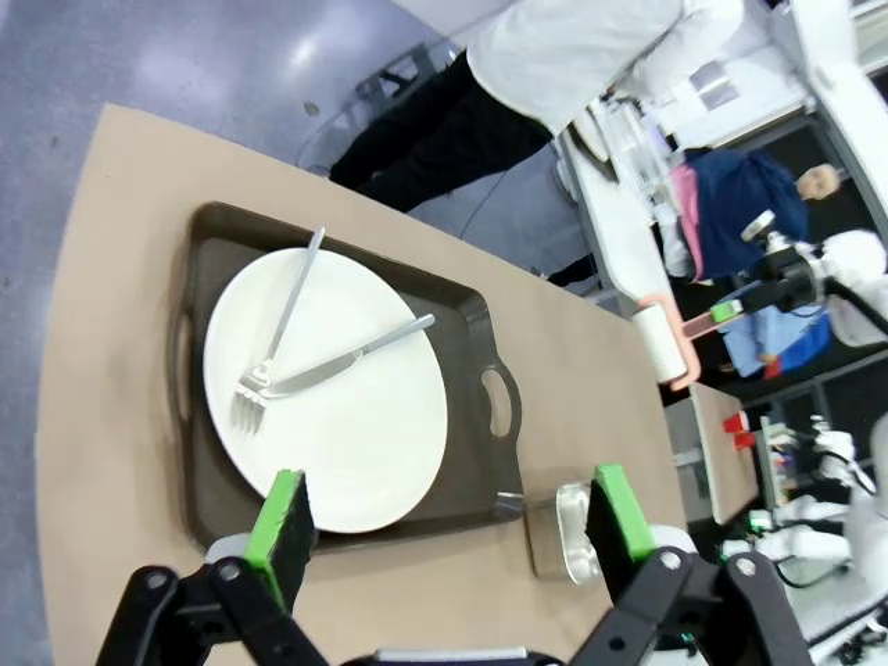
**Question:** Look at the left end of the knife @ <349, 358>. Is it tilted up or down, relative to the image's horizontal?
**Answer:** Down.

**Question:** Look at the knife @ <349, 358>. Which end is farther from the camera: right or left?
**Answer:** The right end.

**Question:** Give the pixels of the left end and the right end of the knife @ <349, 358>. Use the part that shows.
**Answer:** <264, 401> and <434, 316>

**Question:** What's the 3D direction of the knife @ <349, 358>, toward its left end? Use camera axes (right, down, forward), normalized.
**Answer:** x=-0.59, y=0.32, z=-0.74

